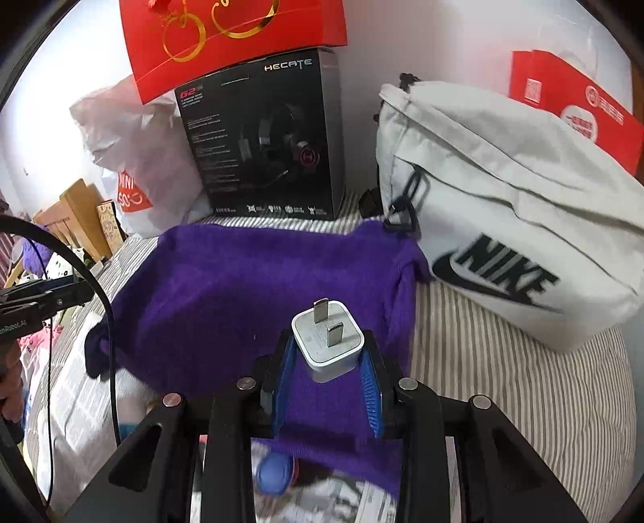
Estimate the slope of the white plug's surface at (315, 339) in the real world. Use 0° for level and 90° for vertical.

11 degrees.

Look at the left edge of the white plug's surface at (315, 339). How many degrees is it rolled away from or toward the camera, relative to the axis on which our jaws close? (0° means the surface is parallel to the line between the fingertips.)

0 degrees.

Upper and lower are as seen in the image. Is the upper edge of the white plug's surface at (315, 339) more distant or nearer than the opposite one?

More distant.

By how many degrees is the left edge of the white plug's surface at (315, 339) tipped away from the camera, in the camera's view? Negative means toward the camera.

2

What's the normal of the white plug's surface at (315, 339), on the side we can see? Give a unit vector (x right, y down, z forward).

(-0.02, -0.57, -0.82)

